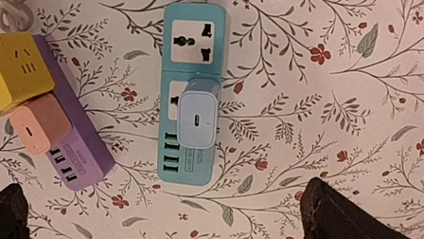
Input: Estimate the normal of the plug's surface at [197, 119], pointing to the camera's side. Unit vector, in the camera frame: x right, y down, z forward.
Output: (-0.06, 0.37, -0.93)
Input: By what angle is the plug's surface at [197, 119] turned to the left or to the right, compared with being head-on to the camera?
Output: Left by 6°
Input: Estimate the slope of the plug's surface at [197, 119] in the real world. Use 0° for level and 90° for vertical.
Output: 3°
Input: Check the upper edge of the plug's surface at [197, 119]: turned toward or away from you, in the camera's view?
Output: Toward
